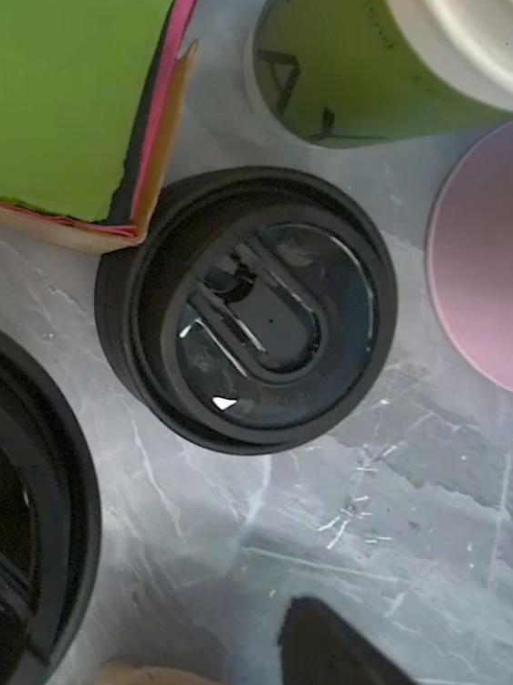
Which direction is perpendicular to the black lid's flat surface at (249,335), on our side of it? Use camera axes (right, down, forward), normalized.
(0.41, 0.25, -0.88)
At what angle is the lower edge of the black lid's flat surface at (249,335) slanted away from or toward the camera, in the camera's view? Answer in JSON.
{"direction": "away", "degrees": 15}
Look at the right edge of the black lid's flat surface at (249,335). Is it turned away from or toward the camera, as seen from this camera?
away
